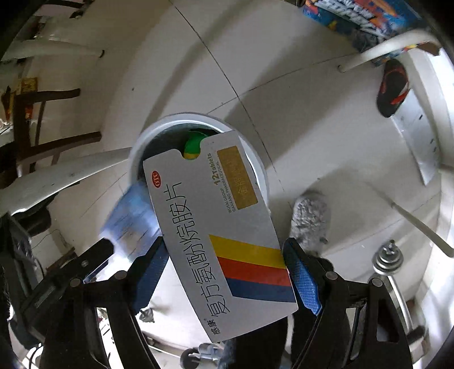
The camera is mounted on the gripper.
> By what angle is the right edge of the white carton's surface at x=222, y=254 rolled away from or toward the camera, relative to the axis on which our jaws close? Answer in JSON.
{"direction": "away", "degrees": 2}
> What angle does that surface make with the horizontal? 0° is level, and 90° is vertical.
33°
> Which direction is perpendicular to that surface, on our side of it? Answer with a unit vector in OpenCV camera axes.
[0.04, -0.20, -0.98]
